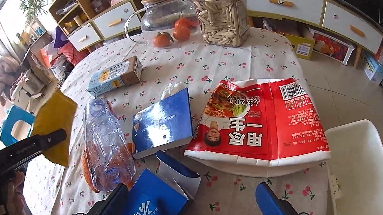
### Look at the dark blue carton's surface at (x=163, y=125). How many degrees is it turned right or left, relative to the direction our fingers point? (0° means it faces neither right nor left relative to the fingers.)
36 deg left

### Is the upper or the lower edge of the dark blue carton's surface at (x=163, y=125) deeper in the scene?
the upper edge

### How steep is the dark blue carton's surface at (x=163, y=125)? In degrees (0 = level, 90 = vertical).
23 deg

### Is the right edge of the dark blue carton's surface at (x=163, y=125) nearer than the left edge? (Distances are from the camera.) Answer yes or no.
yes

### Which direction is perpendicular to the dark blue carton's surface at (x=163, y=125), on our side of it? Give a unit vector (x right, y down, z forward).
(-0.54, -0.37, -0.76)

